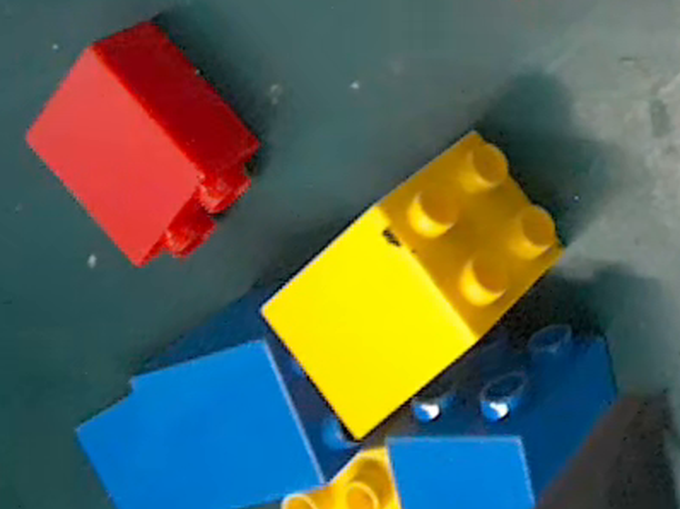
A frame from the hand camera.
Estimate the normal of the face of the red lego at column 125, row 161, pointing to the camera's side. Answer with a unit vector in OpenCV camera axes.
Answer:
(-0.60, 0.42, -0.68)
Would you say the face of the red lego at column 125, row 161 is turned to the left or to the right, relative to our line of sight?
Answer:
Left.
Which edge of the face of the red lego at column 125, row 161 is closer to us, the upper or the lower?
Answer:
Upper.
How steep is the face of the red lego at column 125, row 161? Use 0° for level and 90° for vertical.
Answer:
1 degree.
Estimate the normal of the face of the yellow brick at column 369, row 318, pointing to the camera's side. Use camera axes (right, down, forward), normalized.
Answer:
(-0.58, 0.42, -0.69)
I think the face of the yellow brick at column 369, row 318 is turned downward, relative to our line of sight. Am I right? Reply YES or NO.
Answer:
YES
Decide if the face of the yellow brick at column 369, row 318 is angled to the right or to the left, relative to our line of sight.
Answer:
Left.
